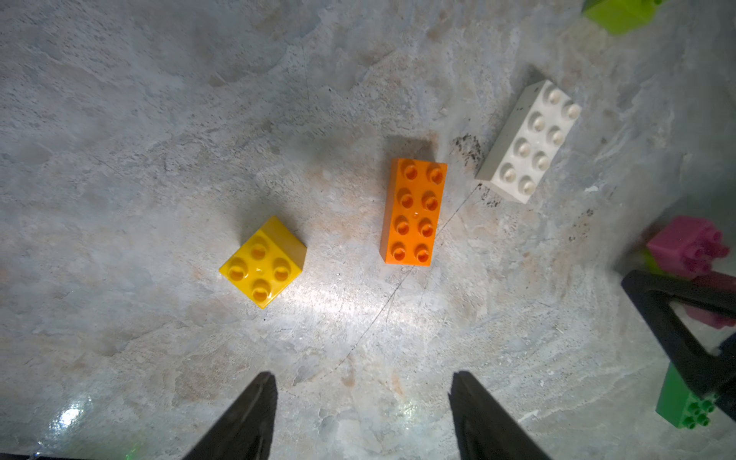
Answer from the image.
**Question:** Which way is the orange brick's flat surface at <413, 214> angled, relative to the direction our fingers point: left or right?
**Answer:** right

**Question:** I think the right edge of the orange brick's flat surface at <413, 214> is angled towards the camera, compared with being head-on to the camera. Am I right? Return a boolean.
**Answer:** false

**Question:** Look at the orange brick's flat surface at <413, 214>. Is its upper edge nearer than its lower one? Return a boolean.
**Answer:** true

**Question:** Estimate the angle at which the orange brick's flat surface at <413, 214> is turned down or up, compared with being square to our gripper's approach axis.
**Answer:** up by 11 degrees

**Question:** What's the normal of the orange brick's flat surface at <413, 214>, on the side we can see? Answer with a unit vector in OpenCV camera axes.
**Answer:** [0.16, 0.24, -0.96]

